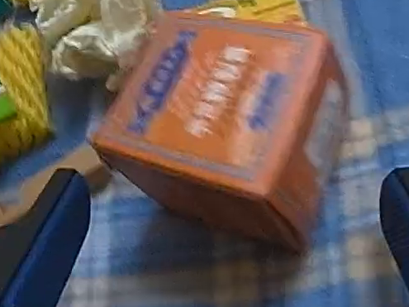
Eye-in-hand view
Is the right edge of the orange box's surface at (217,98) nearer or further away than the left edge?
Nearer.
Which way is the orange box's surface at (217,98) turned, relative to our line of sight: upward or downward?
Up.
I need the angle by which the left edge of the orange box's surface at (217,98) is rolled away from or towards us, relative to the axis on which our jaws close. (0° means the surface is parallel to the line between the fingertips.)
Away by 17°.
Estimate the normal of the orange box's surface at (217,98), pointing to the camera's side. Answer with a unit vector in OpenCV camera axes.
x=-0.33, y=-0.40, z=-0.85
